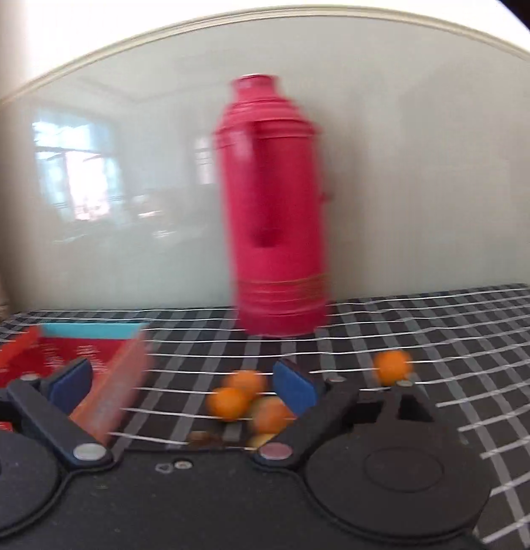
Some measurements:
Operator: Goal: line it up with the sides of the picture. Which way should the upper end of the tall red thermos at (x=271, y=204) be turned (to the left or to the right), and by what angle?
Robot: turn it 6 degrees to the right
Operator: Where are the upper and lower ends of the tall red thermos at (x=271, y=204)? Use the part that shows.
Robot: (x=251, y=75) and (x=280, y=336)
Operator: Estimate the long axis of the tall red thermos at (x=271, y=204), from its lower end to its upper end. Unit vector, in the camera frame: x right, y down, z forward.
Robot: (-0.07, -0.95, -0.29)
